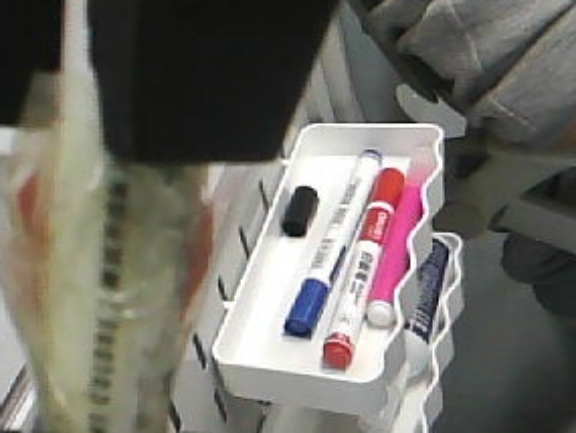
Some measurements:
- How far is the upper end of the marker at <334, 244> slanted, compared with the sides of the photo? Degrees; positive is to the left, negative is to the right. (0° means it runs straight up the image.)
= -23
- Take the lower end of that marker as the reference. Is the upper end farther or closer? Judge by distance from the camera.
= farther
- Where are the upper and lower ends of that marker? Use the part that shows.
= <374, 149> and <294, 337>
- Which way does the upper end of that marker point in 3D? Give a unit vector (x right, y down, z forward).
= (0.31, -0.65, 0.69)
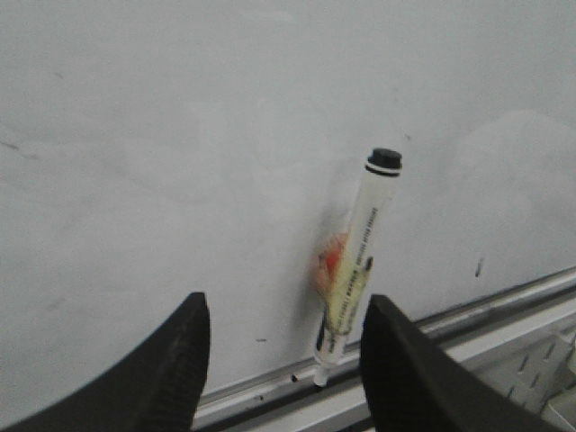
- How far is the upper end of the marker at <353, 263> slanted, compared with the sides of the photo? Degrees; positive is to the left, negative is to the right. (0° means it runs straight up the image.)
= -16
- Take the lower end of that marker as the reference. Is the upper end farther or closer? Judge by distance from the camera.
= closer
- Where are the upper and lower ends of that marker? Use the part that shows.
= <386, 149> and <318, 386>
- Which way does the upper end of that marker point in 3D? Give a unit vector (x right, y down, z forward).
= (0.19, -0.88, -0.43)
